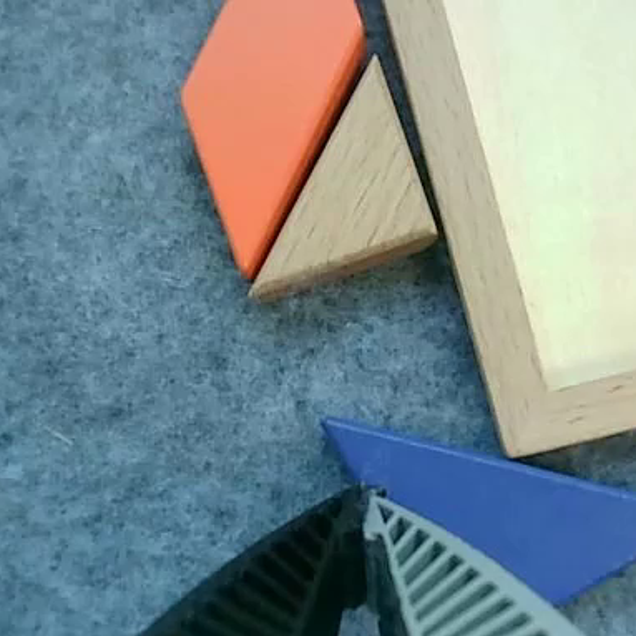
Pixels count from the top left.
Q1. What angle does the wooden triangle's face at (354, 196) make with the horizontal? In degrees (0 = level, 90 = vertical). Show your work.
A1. Normal (right, down, forward): x=-0.17, y=-0.23, z=-0.96
Up: x=-0.16, y=-0.17, z=-0.97
Result: 4°

